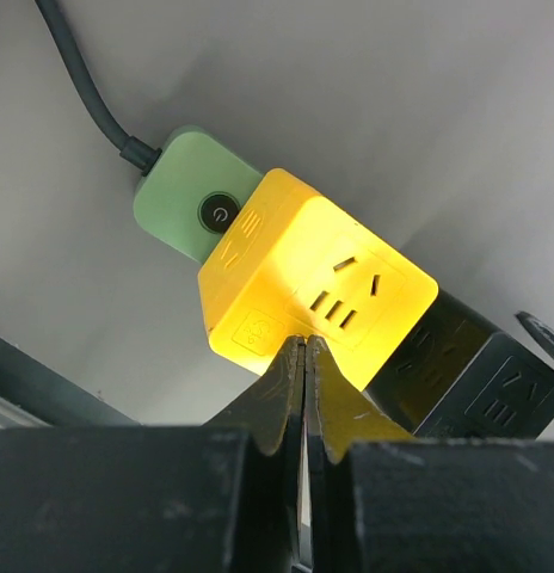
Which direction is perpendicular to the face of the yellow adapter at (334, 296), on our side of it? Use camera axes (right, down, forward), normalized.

[0.19, 0.37, -0.91]

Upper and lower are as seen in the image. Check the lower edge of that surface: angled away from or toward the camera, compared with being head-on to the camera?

Away.

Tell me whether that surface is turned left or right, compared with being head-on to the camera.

Right.

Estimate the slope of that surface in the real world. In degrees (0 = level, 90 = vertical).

1°.

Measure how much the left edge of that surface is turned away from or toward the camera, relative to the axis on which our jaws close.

Toward by 15°.

